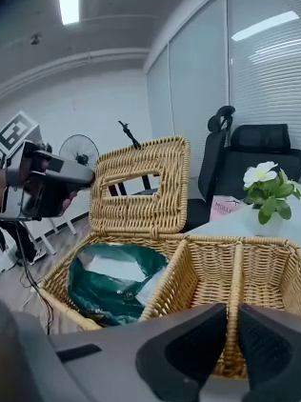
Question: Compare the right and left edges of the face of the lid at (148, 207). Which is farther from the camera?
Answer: left

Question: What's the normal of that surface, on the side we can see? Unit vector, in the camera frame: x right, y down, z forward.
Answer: [-0.54, -0.11, -0.83]

